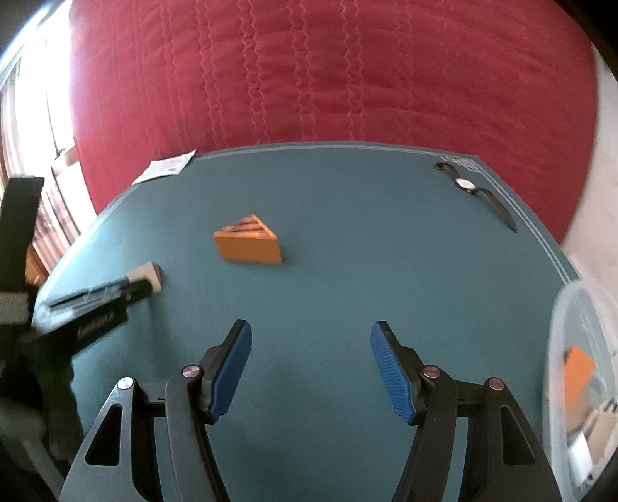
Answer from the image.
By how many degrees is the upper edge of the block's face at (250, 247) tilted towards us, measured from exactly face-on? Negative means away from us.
44
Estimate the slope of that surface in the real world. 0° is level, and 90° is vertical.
89°
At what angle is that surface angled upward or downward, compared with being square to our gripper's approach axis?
30° downward
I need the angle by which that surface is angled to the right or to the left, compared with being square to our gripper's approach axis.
12° to the left
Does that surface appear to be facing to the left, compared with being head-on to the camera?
yes
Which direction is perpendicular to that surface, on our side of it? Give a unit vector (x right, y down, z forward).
x=-0.18, y=0.65, z=-0.73
